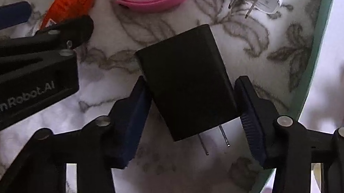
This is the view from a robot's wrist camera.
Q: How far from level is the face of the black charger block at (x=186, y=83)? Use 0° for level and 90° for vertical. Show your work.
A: Normal (right, down, forward): (-0.11, 0.14, -0.98)
Up: (-0.17, -0.01, -0.99)
Result: 9 deg.
